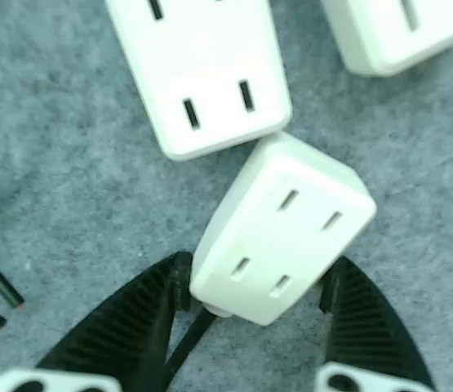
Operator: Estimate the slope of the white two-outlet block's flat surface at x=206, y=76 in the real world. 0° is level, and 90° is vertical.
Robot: 3°
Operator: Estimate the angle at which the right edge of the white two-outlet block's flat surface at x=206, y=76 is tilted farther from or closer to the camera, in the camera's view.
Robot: Farther from the camera by 1°
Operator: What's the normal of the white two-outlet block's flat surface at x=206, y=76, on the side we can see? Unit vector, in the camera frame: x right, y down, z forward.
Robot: (0.07, 0.38, -0.92)
